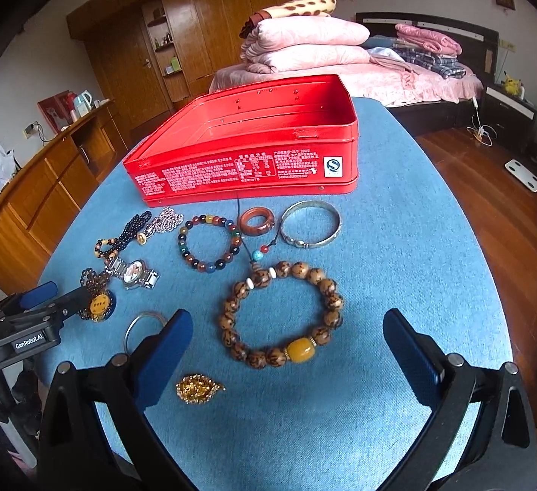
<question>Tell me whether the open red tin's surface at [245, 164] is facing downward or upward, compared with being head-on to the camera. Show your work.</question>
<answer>Normal (right, down, forward): x=-0.17, y=0.78, z=-0.61
Result: Downward</answer>
